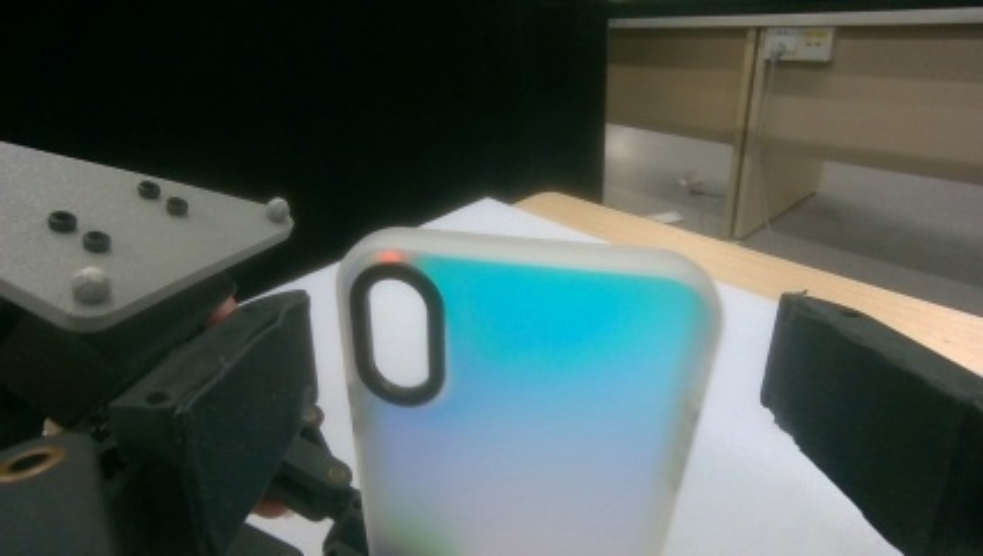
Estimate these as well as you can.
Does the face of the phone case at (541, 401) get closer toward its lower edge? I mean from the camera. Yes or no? no
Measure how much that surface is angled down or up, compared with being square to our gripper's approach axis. down by 7 degrees
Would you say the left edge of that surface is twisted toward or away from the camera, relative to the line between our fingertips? away
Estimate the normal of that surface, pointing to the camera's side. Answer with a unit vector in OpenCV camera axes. x=-0.18, y=0.42, z=-0.89
